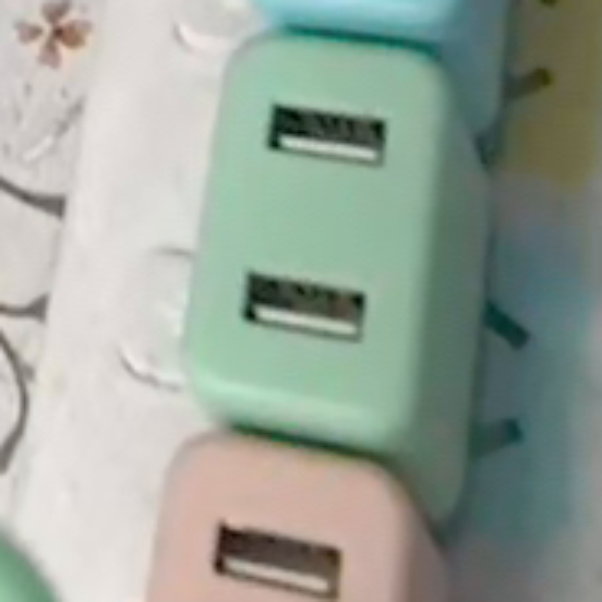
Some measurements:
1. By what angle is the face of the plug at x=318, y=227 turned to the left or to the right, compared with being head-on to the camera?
9 deg left
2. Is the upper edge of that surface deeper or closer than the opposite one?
deeper
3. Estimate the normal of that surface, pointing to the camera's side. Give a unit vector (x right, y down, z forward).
x=-0.15, y=-0.28, z=-0.95
